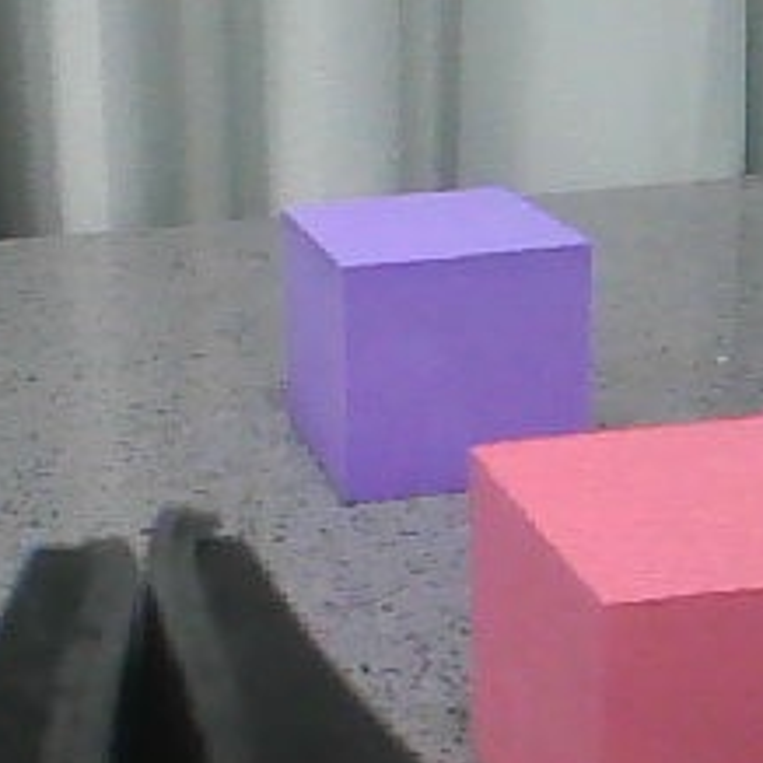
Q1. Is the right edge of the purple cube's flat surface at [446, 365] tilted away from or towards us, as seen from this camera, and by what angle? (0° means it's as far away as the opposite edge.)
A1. Away from us by 19 deg.

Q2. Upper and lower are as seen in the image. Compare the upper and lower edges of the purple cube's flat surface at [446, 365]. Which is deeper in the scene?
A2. The lower edge.

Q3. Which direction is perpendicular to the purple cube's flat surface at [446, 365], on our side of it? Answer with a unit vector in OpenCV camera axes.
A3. [0.27, 0.34, -0.90]

